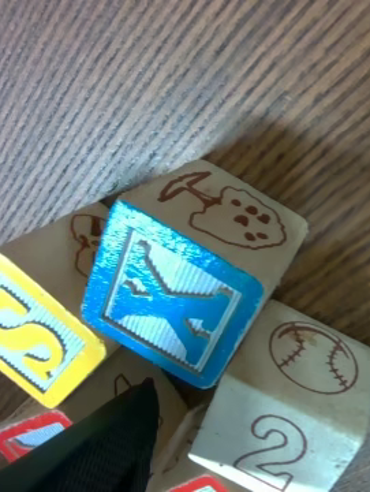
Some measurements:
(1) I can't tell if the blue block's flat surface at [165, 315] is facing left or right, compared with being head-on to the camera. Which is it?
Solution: left
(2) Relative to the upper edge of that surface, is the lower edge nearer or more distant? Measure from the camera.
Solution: more distant
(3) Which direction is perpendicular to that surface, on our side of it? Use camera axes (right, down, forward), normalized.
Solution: [-0.47, 0.39, -0.79]
